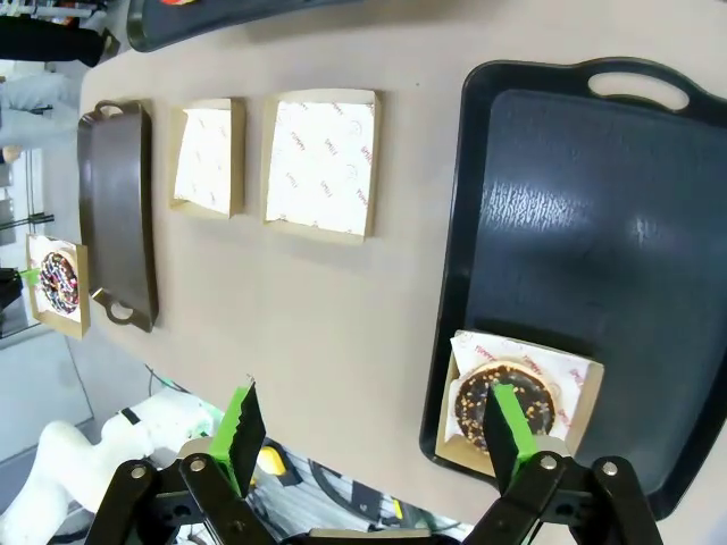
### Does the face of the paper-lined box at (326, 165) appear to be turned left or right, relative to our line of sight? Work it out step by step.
Normal (right, down, forward): x=-0.50, y=0.23, z=-0.84
Result: Left.

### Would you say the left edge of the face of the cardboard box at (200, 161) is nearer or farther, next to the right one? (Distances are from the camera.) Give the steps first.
Normal (right, down, forward): x=-0.50, y=0.22, z=-0.84
Result: Farther.

